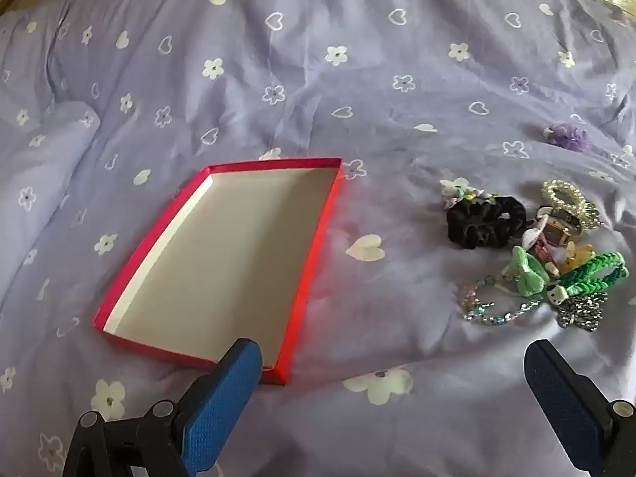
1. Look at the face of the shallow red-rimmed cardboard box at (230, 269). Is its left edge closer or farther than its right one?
farther
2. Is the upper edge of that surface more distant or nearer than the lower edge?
more distant
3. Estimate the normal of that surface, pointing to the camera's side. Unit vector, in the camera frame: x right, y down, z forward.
(-0.16, -0.73, -0.66)
